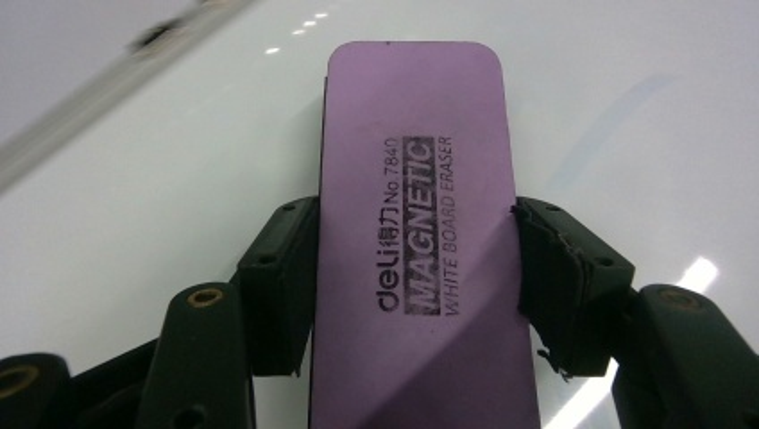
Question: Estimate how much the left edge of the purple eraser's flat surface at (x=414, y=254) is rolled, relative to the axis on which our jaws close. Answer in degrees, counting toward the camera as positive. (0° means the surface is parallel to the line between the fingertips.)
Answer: 0

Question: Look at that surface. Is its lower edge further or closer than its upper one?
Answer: Closer.

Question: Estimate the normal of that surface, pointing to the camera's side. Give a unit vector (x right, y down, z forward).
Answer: x=0.00, y=-0.30, z=-0.95

